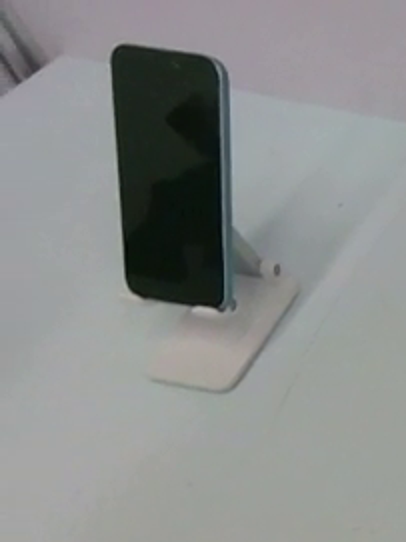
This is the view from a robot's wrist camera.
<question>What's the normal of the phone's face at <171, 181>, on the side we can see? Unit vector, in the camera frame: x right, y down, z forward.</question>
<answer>x=-0.59, y=0.07, z=-0.80</answer>
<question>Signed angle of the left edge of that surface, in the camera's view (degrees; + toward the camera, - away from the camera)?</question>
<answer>-38</answer>
